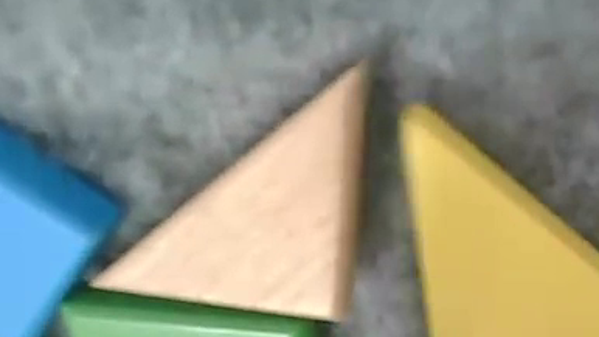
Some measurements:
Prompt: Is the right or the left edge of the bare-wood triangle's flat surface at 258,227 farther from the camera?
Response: the left edge

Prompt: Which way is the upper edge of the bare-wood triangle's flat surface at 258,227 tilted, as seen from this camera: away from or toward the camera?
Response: toward the camera

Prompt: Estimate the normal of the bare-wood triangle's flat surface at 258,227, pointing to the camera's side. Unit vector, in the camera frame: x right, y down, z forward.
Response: (-0.30, 0.34, -0.89)

